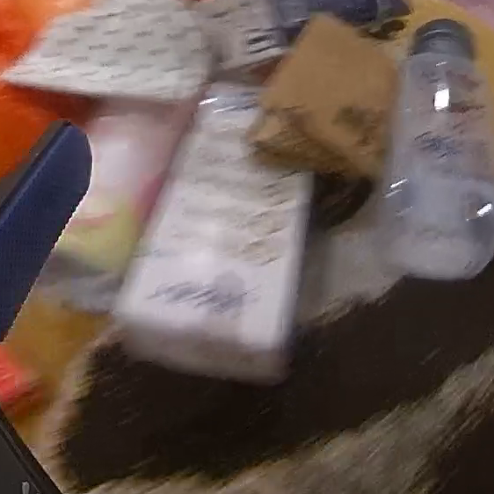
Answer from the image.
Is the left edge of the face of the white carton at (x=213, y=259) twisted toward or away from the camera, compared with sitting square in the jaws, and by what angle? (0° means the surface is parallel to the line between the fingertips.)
Toward by 4°.
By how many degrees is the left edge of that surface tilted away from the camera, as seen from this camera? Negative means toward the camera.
3
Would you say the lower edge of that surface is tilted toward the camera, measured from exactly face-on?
Yep.
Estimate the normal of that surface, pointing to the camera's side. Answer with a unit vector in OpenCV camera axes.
[0.00, -0.57, -0.82]
